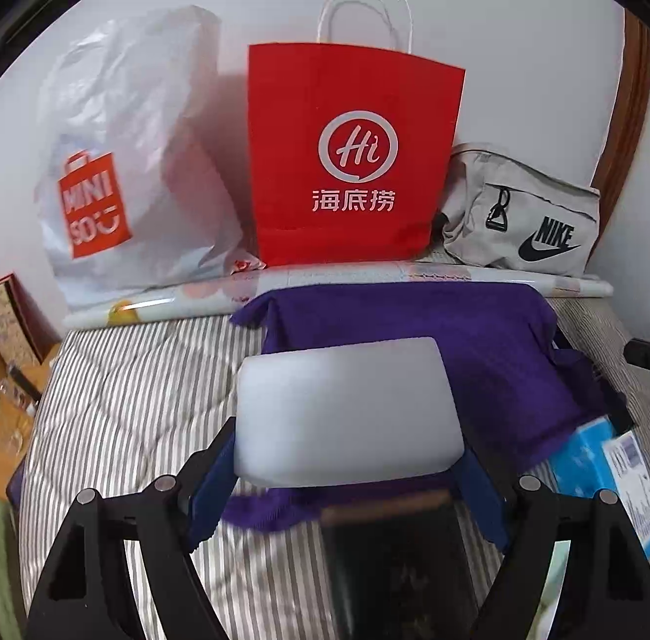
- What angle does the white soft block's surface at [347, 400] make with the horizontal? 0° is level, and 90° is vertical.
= 12°
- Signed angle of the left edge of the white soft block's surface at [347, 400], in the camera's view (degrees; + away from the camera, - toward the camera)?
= 7
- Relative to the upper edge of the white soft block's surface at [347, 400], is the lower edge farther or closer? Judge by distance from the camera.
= closer
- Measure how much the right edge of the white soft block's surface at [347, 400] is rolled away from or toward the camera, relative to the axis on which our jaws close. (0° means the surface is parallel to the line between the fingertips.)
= toward the camera by 7°
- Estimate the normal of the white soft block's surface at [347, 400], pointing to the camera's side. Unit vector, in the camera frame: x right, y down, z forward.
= (-0.17, -0.61, -0.77)
